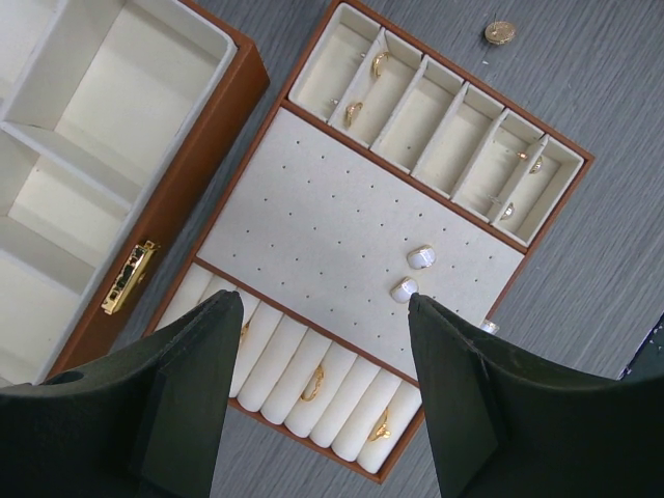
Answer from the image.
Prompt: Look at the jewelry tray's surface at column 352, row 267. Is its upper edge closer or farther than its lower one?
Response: closer

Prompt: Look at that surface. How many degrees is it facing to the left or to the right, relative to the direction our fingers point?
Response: 0°

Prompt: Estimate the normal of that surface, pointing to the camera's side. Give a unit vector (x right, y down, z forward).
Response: (0.02, 0.12, -0.99)

